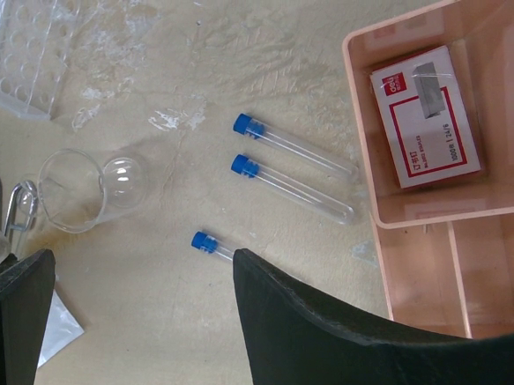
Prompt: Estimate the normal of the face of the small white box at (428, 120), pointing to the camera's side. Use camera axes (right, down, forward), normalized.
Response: (-0.20, 0.12, -0.97)

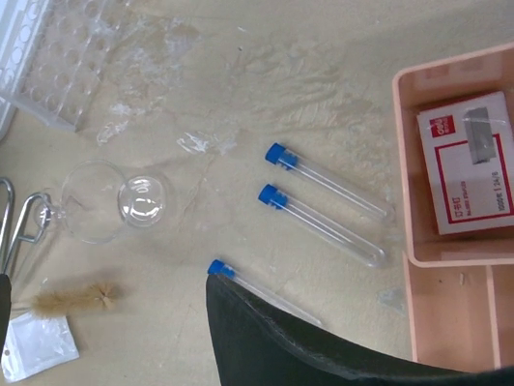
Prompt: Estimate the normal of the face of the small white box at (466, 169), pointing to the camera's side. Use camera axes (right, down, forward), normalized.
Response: (-0.21, -0.02, -0.98)

